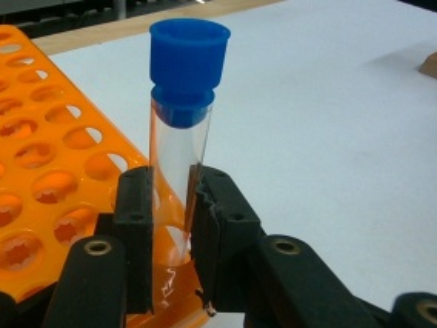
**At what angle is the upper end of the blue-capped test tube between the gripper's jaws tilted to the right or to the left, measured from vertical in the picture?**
5 deg to the right

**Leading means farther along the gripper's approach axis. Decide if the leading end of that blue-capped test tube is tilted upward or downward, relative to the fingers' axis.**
downward

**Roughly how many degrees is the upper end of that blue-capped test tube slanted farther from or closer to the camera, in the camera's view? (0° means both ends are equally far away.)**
42 deg closer to the camera

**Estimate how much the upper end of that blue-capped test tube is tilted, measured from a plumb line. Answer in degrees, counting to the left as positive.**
1

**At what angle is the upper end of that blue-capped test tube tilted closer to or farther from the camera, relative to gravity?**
2 deg farther from the camera

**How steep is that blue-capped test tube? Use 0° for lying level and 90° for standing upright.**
88 deg

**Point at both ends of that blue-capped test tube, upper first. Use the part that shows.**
190,18 and 167,265

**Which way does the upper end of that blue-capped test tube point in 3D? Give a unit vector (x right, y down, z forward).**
x=0.15, y=-0.77, z=-0.63

